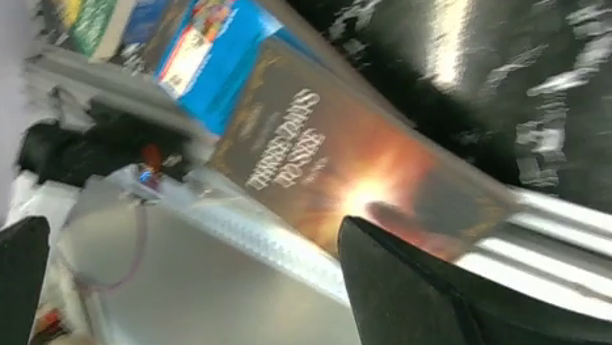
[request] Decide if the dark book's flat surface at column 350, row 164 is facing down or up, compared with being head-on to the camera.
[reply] Down.
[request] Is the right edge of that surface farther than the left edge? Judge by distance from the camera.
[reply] Nope.
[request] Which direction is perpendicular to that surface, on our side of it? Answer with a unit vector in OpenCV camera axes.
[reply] x=-0.45, y=0.48, z=-0.76
